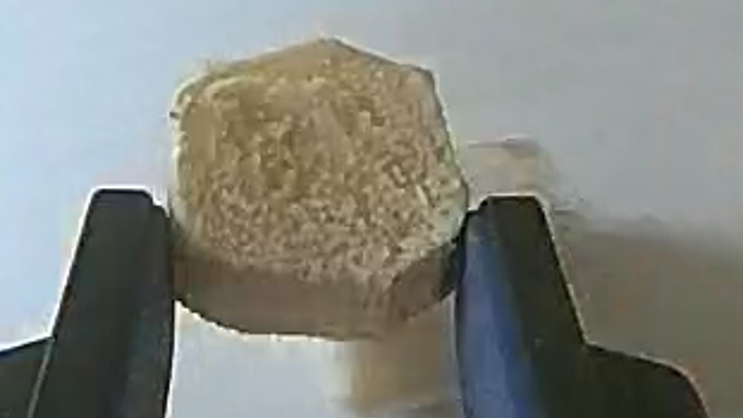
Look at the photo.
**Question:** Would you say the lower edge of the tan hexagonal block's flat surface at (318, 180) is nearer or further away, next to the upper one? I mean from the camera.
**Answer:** Nearer

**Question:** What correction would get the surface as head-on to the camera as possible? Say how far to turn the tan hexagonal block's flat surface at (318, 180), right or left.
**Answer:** Turn it 5° left

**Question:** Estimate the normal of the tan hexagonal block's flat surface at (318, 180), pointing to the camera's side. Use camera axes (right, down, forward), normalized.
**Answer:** (0.12, -0.40, -0.91)

